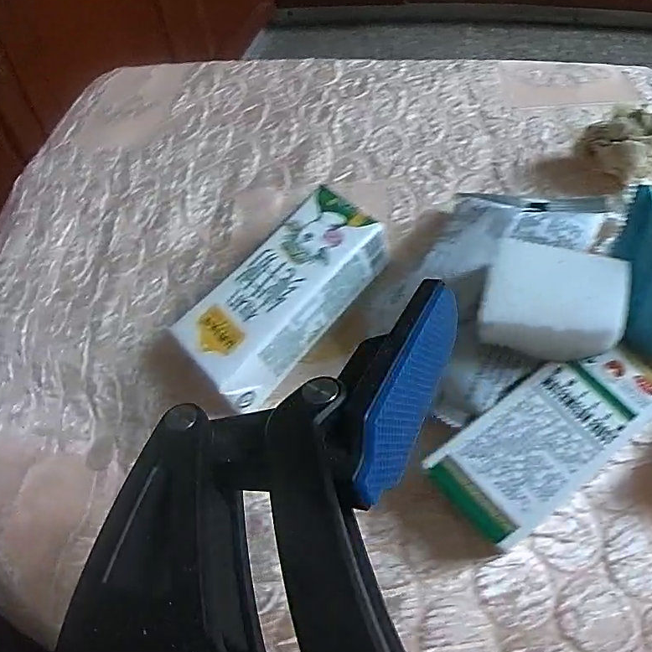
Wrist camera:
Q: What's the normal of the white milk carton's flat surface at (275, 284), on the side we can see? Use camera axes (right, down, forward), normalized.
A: [-0.21, -0.43, -0.88]
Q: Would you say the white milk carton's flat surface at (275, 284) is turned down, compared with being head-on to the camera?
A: No.
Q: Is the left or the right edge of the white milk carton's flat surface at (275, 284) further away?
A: The left edge.
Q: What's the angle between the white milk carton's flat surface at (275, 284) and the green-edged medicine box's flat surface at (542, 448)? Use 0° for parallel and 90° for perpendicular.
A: 5 degrees.
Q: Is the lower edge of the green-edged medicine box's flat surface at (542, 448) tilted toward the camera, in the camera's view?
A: Yes.
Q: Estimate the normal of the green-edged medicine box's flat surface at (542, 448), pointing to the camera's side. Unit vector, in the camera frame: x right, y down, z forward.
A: [-0.28, -0.44, -0.85]
